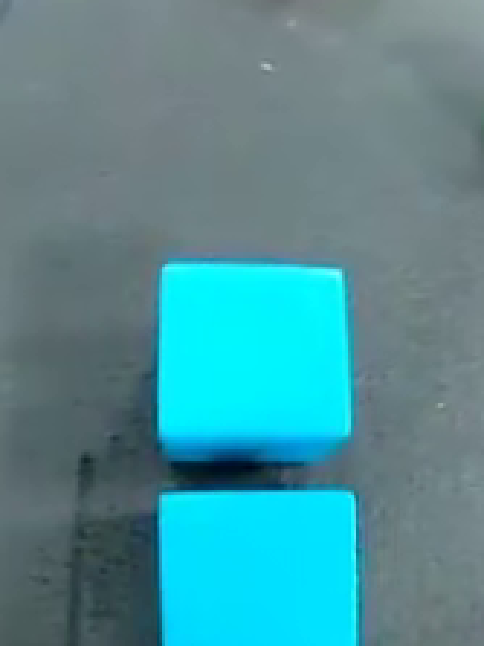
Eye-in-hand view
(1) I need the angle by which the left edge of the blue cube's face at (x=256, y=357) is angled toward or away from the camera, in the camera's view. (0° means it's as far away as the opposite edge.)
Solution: toward the camera by 5 degrees
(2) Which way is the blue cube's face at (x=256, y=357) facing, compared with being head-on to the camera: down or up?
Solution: up
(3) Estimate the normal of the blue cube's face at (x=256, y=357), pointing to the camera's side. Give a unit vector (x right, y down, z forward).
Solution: (0.07, -0.36, -0.93)
